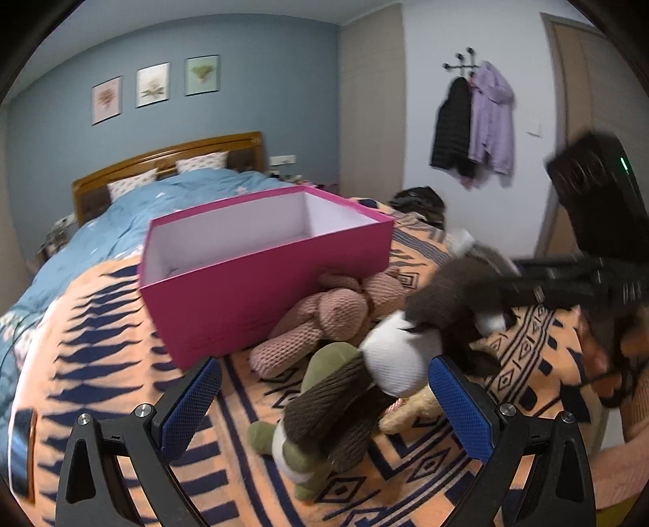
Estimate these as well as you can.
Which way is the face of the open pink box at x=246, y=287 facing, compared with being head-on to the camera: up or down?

down

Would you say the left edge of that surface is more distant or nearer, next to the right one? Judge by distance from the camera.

nearer

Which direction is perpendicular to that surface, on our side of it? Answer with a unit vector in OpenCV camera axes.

(0.53, 0.43, -0.73)

